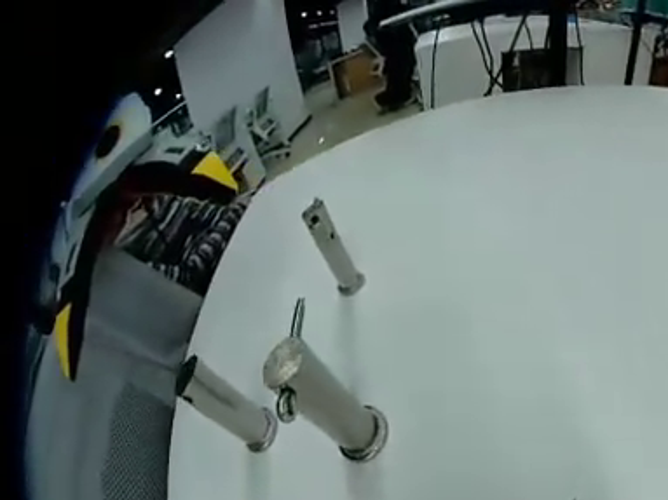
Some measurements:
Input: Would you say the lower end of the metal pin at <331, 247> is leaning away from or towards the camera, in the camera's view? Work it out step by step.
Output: Ends: lower <355, 291>; upper <309, 202>
Axis, upper to lower (right, down, forward): x=0.44, y=0.74, z=0.51
Result: Away.
